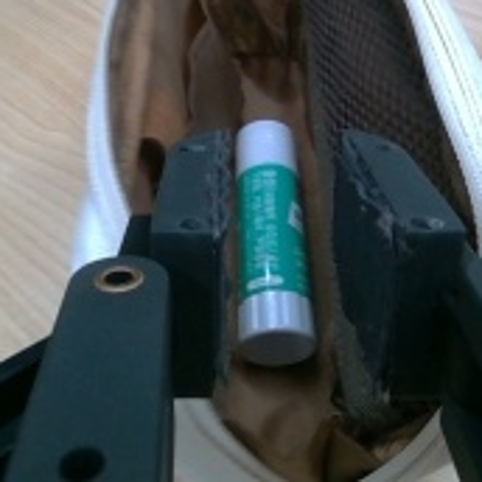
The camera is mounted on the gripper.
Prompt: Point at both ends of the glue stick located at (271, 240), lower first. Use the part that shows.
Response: (279, 365) and (263, 121)

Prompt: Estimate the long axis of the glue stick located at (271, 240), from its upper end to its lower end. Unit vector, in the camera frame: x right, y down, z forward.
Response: [0.02, 0.80, -0.60]

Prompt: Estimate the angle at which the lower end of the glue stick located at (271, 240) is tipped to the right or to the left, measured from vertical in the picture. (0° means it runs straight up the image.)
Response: To the right by 4°.

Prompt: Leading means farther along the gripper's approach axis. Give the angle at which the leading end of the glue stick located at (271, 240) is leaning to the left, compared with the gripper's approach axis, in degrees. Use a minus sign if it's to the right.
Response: 0

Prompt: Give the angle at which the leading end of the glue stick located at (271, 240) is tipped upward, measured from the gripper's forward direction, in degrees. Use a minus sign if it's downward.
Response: 27

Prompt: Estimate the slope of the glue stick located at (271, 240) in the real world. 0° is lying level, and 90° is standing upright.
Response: 0°.

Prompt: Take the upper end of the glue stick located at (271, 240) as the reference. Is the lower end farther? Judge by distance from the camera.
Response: No.

